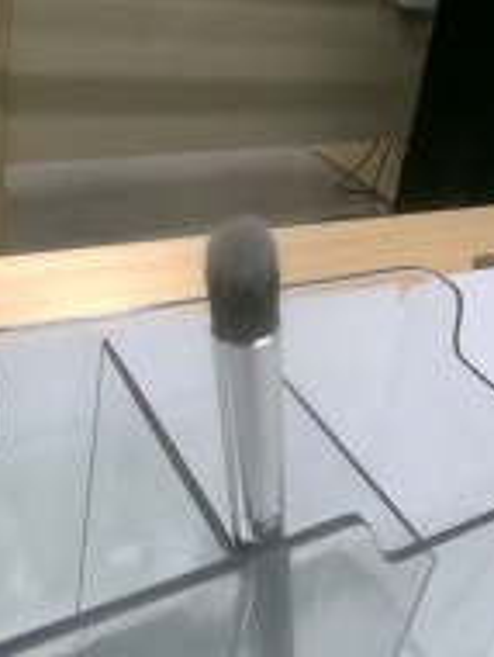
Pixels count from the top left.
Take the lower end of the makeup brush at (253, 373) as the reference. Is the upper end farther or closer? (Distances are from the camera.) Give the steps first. Ends: upper (243, 219); lower (263, 537)
Axis, lower to upper (right, down, forward): (-0.05, -0.68, -0.73)
Result: Closer.
